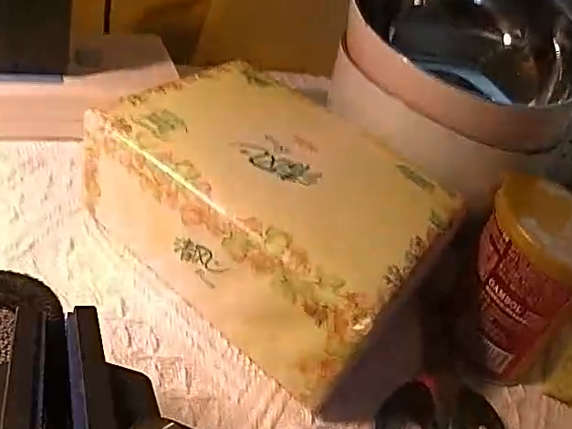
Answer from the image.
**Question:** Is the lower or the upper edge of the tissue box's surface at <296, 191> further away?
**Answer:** The upper edge.

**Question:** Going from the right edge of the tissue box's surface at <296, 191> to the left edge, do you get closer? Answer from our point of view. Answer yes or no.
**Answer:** Yes.

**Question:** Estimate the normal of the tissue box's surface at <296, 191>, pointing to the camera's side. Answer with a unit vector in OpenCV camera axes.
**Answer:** (0.27, -0.72, -0.64)

